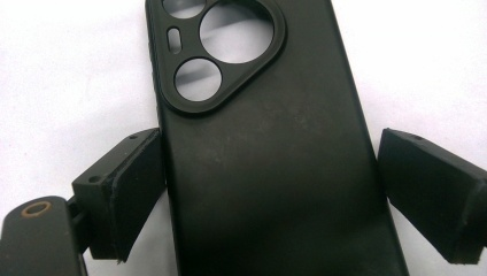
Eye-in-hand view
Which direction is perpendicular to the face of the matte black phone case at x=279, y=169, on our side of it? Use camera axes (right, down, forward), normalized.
(-0.03, -0.17, -0.98)
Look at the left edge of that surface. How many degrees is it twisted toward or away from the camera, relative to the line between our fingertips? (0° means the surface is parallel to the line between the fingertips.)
2 degrees away from the camera
